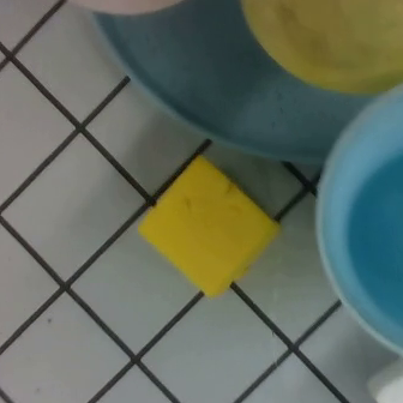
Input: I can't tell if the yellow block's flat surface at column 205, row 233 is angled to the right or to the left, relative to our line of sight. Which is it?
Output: to the left
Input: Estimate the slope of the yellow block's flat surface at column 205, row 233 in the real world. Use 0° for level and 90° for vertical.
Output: 3 degrees
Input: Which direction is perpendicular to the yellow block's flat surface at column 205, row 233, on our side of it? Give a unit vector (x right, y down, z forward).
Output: [-0.21, -0.07, -0.97]
